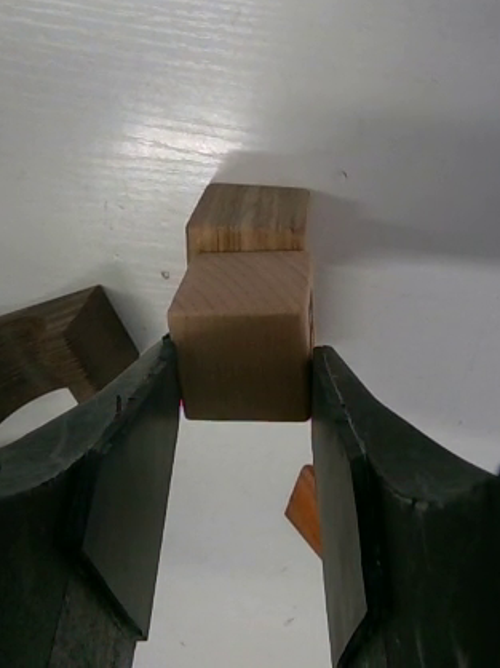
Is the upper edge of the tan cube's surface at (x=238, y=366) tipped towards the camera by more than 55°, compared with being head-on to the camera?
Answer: No
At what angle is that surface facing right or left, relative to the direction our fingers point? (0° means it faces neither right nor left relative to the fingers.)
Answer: 6° left
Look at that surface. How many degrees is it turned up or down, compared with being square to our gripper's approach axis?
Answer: 21° up
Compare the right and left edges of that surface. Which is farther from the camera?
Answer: Left
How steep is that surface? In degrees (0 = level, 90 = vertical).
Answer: 1°
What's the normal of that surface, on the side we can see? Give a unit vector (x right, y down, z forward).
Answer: (-0.13, 0.56, -0.82)
